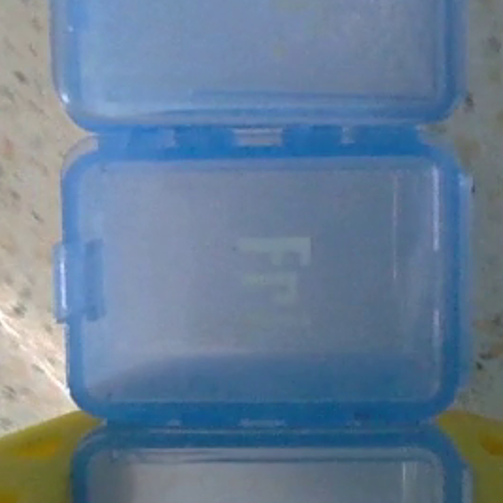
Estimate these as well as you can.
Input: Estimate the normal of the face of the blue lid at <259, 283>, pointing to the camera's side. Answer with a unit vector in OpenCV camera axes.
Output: x=-0.06, y=0.14, z=-0.99
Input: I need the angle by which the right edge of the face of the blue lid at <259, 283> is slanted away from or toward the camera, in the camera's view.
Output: Toward the camera by 3 deg.
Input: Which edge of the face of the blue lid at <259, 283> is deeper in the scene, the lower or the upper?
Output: The lower edge.
